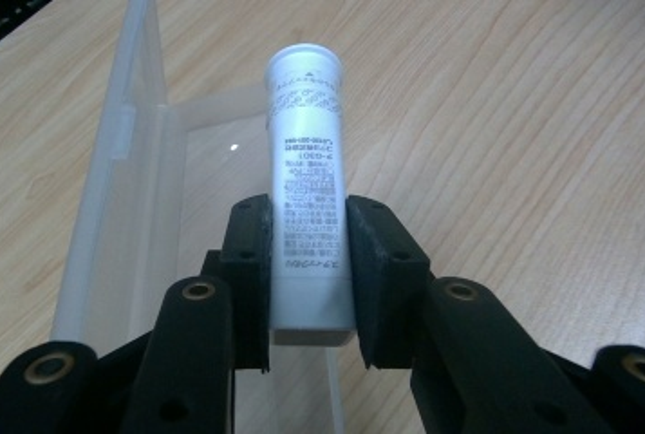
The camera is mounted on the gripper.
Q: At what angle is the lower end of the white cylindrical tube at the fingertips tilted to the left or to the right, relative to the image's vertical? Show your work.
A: Ends: lower 313,344; upper 299,44
Result: 3 degrees right
